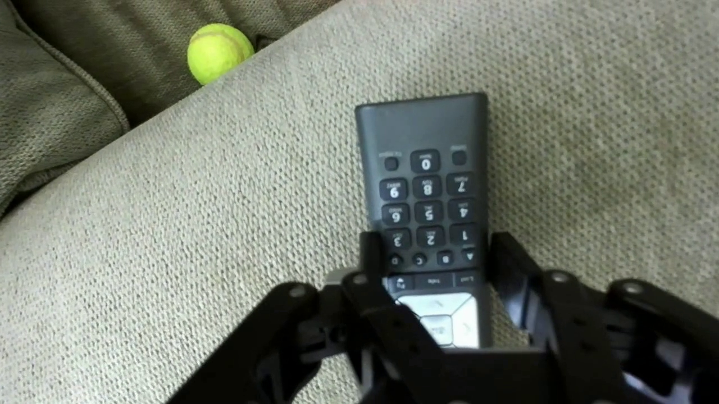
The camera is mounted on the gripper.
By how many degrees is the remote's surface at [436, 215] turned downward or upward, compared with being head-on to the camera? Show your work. Normal (right, down, forward): [-0.08, 0.21, -0.97]
Result: downward by 14 degrees
